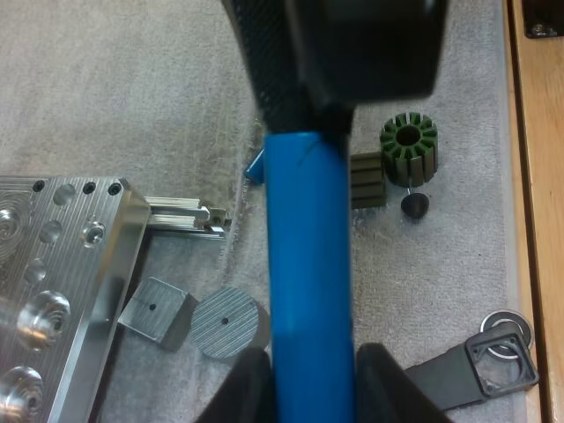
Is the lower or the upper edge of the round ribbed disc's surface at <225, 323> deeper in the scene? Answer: Upper.
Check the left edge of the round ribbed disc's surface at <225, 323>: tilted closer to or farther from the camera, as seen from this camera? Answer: Farther.
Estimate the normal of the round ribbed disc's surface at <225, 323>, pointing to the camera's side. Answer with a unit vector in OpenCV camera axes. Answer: [-0.29, -0.43, -0.85]
